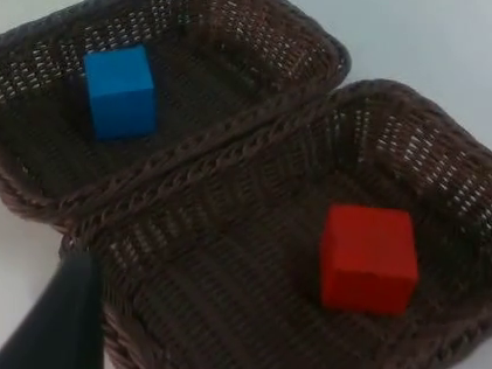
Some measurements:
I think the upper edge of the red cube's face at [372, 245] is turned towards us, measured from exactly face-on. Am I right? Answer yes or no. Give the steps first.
Normal (right, down, forward): (0.06, -0.59, -0.80)
Result: No.

